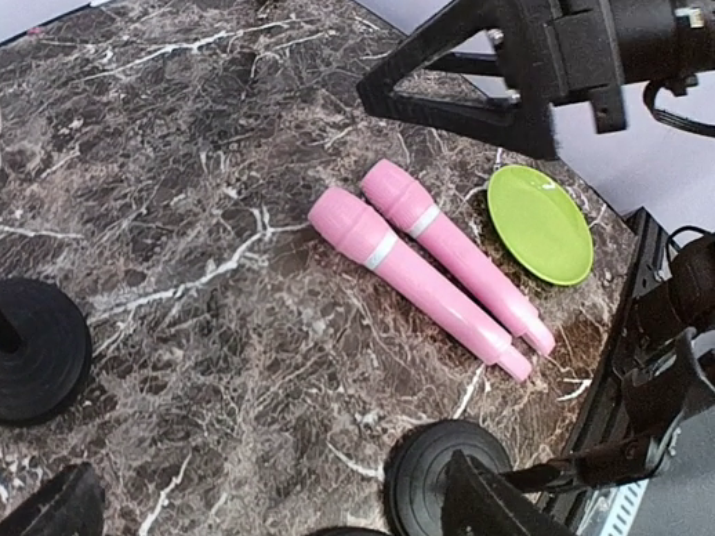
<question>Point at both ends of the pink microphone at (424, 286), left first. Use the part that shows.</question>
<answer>(318, 199) and (527, 376)</answer>
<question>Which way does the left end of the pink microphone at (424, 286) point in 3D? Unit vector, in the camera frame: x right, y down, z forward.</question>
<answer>(-0.77, -0.63, -0.10)</answer>
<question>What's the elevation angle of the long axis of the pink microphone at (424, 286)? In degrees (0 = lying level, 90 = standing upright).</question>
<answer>6 degrees.</answer>
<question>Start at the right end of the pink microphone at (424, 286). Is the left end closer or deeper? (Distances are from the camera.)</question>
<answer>Closer.</answer>
